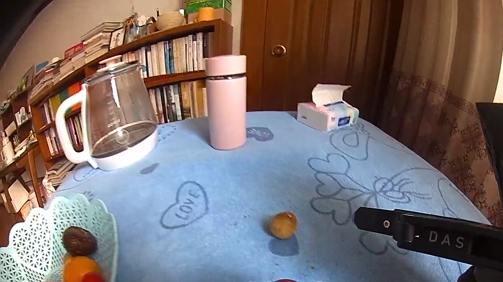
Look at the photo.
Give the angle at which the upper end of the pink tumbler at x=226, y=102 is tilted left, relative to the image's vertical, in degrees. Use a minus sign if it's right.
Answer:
1
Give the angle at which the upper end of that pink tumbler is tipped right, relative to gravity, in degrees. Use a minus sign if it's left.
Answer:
0
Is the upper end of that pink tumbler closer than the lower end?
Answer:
yes
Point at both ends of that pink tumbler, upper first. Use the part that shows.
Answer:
x=226, y=54 and x=228, y=150
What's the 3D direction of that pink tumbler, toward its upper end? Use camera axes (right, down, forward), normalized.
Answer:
[0.00, -0.91, -0.41]
